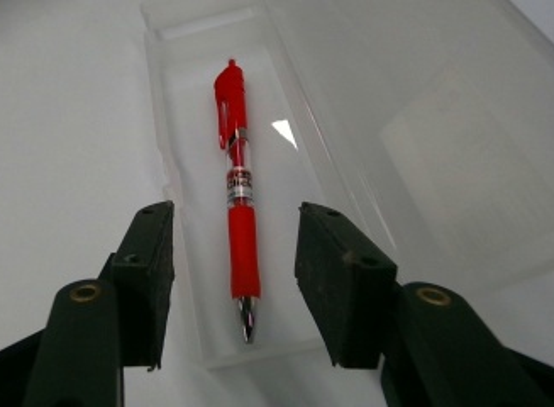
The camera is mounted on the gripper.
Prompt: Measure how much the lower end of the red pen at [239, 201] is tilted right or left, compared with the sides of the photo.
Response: 5 degrees right

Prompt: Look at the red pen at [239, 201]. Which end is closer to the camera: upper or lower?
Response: The lower end

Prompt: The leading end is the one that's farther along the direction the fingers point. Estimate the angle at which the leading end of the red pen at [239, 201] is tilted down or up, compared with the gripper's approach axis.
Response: 44 degrees up

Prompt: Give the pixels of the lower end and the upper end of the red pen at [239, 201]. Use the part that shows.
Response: [251, 341] and [226, 60]

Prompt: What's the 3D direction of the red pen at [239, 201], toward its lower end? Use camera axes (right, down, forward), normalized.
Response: [0.12, 0.88, -0.47]

